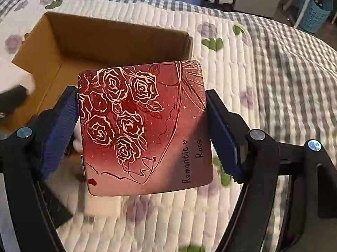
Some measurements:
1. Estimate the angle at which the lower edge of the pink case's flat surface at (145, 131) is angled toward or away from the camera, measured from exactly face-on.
away from the camera by 5°
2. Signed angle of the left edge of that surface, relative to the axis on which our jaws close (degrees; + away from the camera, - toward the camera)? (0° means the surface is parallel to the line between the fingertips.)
3
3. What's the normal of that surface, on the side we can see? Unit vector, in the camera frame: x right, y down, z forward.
x=0.08, y=0.07, z=-0.99
